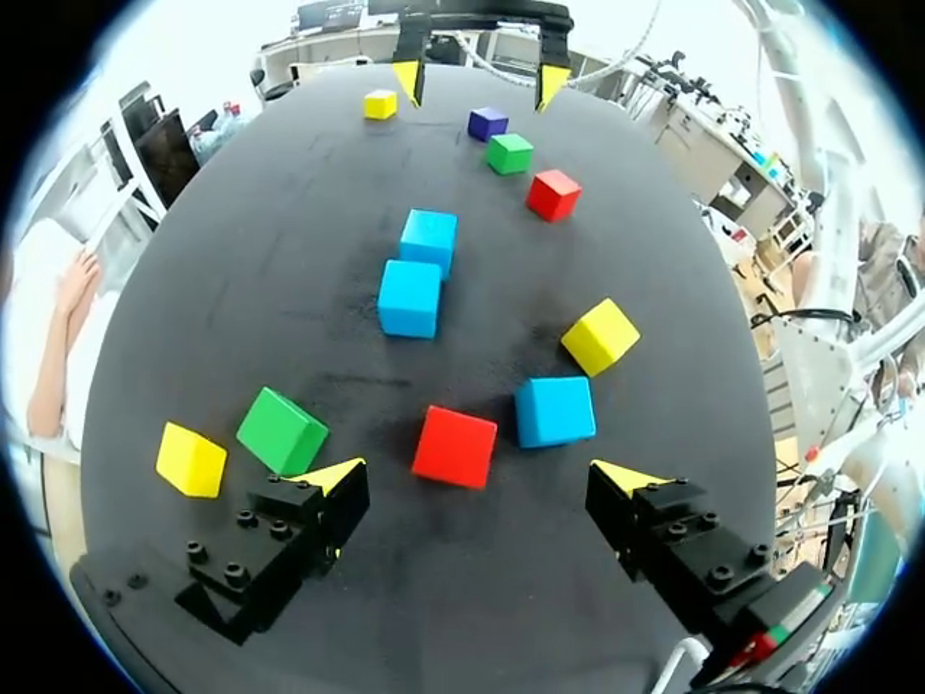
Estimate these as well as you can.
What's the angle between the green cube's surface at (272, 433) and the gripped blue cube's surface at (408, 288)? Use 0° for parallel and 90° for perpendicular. 2°.
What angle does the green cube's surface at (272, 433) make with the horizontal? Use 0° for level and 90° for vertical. 1°.
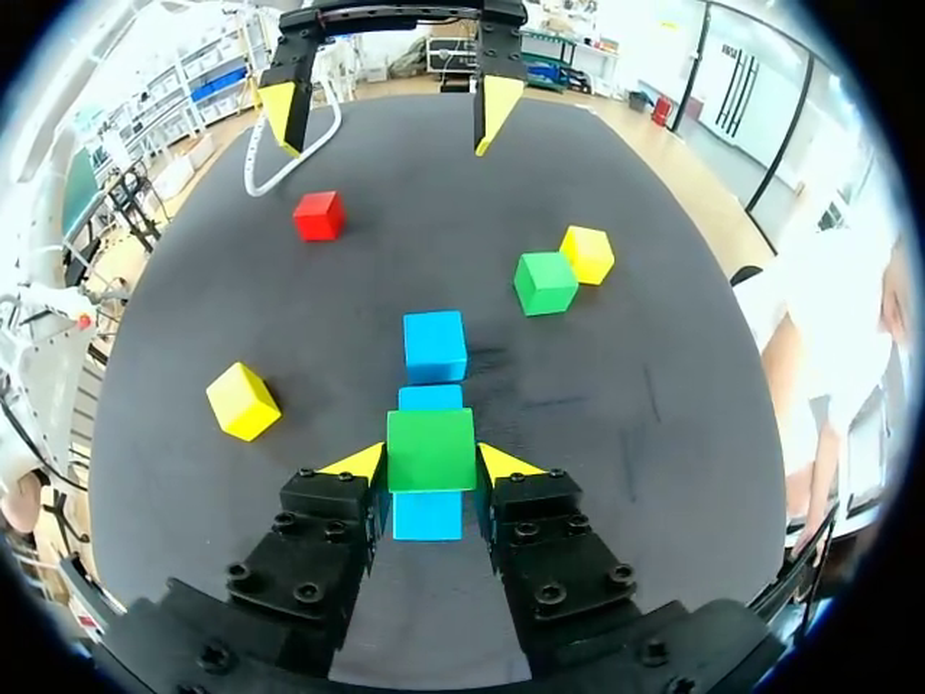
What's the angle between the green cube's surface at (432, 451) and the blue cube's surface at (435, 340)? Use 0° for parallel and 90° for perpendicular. 7°.
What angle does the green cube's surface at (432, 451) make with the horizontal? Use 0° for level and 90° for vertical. 3°.
